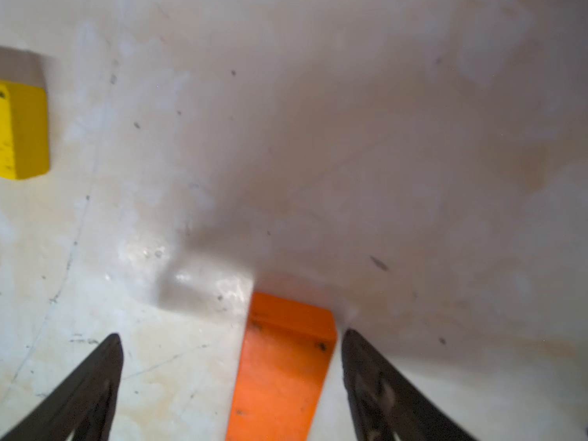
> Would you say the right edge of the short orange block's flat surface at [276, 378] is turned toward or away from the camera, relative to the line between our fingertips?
Toward.
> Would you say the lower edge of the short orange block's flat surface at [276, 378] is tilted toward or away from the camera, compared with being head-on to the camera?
Away.
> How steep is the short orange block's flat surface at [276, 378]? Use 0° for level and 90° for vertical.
1 deg.
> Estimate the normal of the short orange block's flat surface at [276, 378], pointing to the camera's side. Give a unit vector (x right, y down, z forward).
[0.07, 0.34, -0.94]
